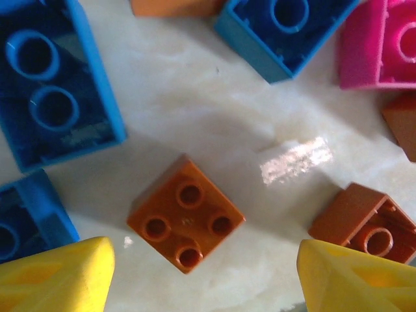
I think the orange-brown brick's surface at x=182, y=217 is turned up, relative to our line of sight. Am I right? no
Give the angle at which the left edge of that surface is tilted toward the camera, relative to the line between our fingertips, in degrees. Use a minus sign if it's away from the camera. 9
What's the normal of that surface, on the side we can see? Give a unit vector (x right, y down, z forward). (0.17, 0.14, -0.97)
